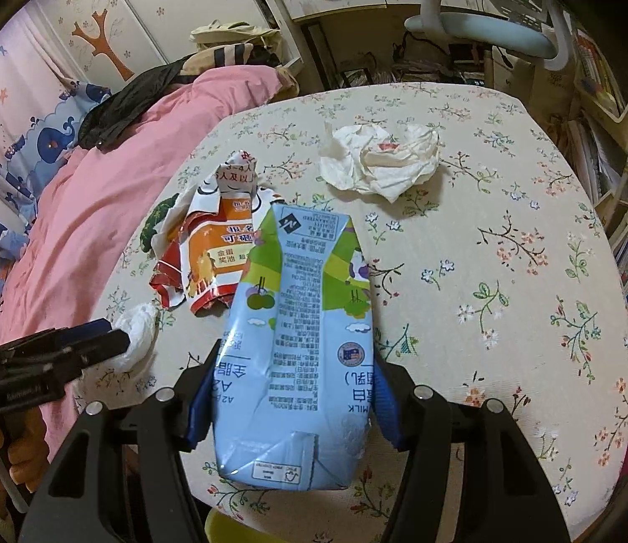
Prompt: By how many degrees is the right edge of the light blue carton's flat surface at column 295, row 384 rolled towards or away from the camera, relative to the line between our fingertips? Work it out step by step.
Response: Normal (right, down, forward): x=0.11, y=-0.67, z=-0.73
Line between the fingertips: x=1.00, y=0.00, z=0.08
Result: 3° away.

